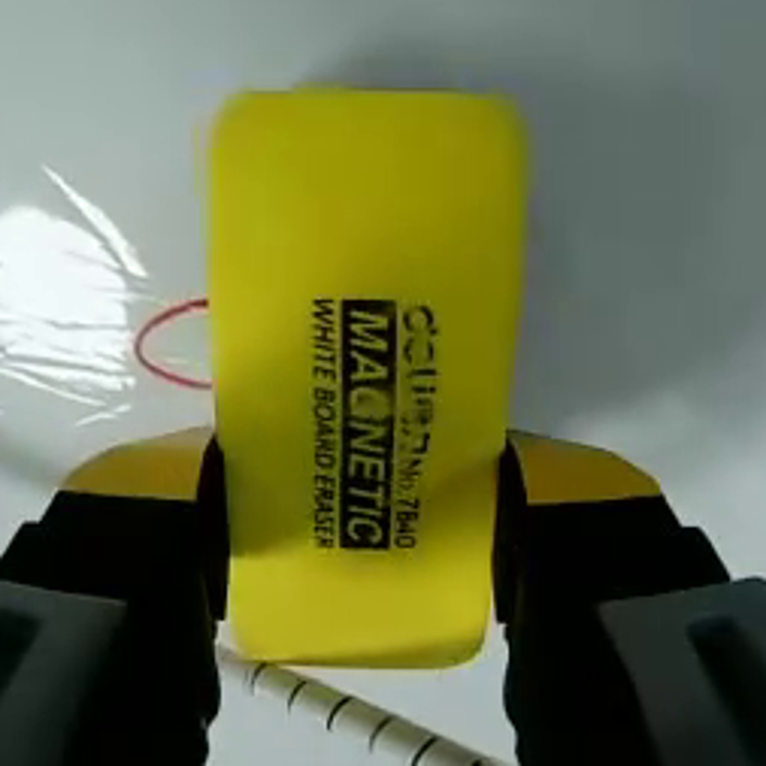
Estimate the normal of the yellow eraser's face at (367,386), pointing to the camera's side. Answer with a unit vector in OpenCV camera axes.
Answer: x=0.03, y=0.31, z=-0.95
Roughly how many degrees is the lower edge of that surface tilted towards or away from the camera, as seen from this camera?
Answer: Away from the camera by 18°.
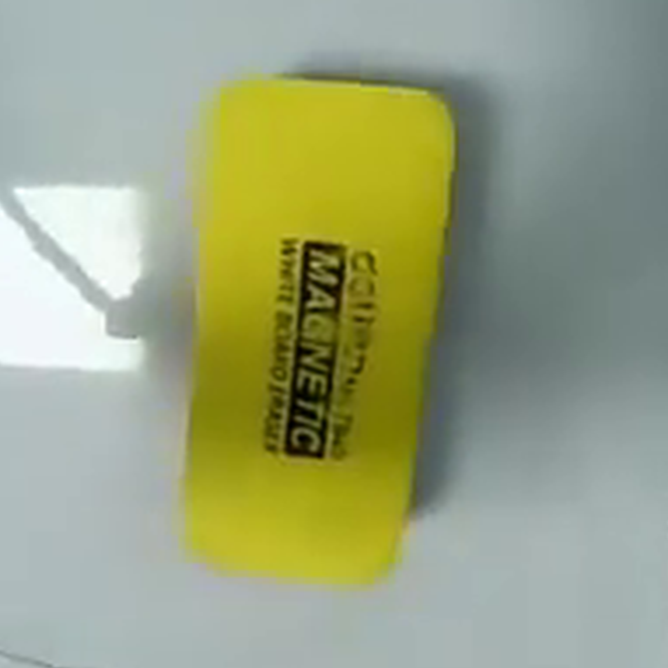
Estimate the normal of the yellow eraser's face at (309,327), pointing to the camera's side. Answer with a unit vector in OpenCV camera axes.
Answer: x=-0.04, y=0.23, z=-0.97
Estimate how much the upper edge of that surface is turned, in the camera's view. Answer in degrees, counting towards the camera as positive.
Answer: 13
